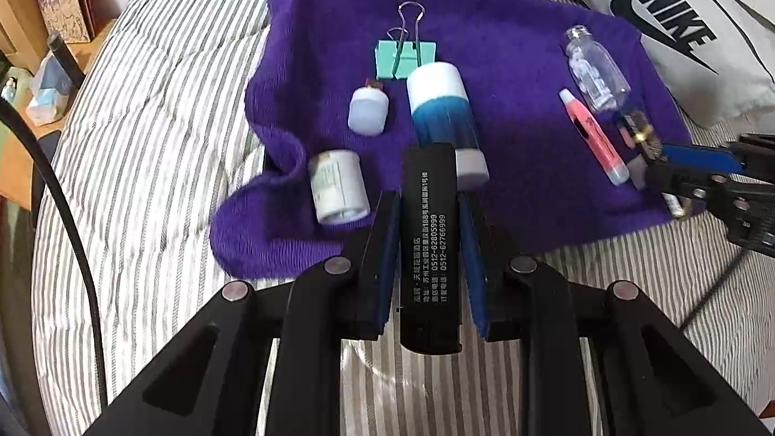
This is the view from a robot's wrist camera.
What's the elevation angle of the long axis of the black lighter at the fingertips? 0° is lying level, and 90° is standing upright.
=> 4°
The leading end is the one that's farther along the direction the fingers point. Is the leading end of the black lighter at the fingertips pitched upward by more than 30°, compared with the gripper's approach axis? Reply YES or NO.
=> YES
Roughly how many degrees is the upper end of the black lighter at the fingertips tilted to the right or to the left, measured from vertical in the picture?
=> 0°
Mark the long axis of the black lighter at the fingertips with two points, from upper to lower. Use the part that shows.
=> x=431, y=142 and x=430, y=355
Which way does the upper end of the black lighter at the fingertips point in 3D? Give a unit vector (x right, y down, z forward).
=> [0.05, -0.98, 0.20]
